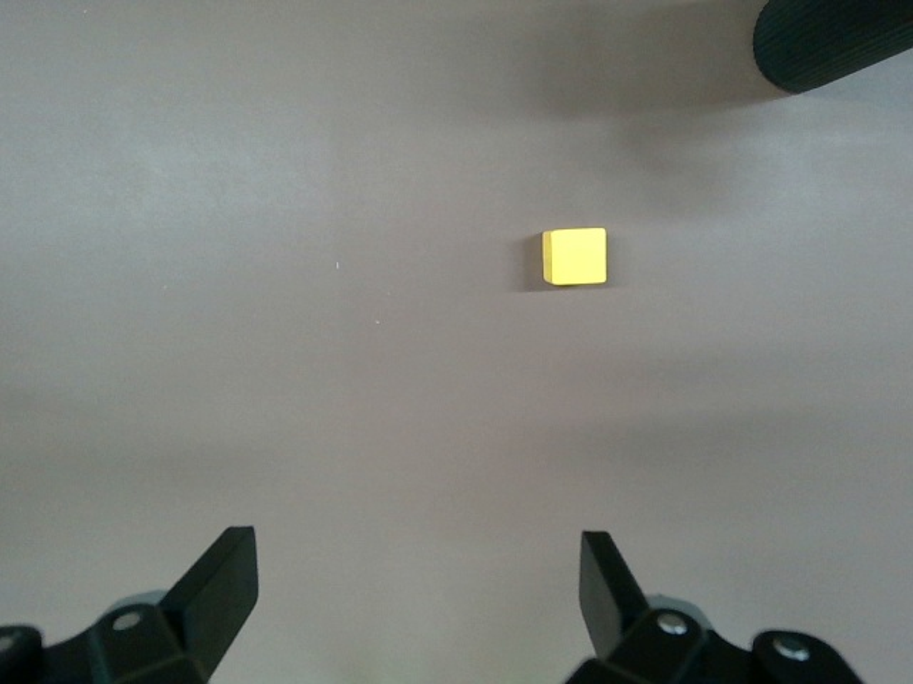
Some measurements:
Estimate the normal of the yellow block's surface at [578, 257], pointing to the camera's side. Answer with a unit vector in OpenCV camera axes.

x=0.02, y=0.17, z=-0.98

